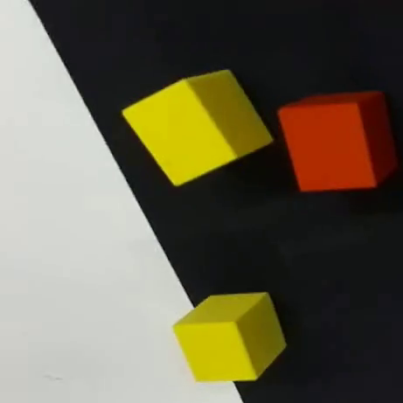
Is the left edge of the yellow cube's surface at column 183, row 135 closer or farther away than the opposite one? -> farther away
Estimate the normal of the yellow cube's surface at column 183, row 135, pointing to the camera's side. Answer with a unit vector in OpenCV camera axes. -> [-0.48, 0.34, -0.80]
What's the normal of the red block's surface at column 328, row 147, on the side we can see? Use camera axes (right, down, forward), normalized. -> [-0.47, 0.32, -0.82]
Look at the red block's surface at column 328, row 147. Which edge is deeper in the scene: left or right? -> left
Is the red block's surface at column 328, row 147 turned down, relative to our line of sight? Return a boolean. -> true
